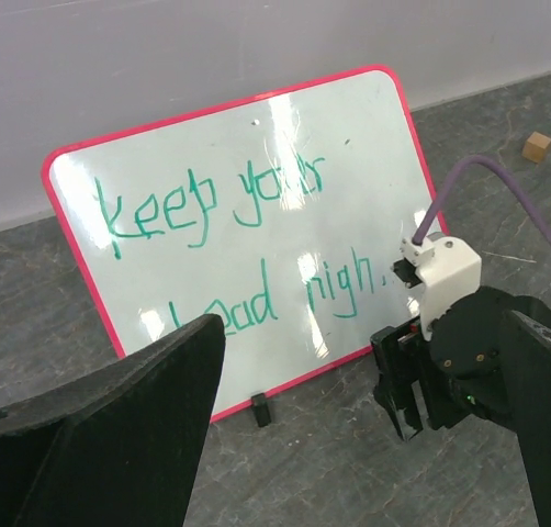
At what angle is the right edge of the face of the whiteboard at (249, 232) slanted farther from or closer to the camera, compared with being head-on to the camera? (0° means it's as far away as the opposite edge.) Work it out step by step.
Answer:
Normal (right, down, forward): [0.13, 0.04, -0.99]
Result: farther by 4 degrees
